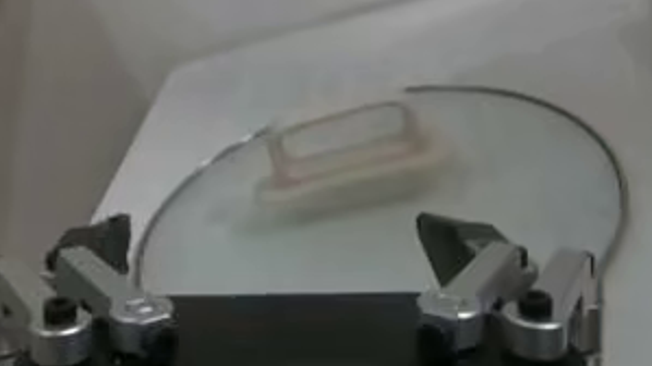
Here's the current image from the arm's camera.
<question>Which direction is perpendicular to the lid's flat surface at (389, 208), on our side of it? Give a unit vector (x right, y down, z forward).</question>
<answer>[-0.26, -0.81, -0.52]</answer>
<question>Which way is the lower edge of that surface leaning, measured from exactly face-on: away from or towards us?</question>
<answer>Towards us</answer>
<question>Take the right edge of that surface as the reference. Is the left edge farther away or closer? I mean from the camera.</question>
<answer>Farther away</answer>
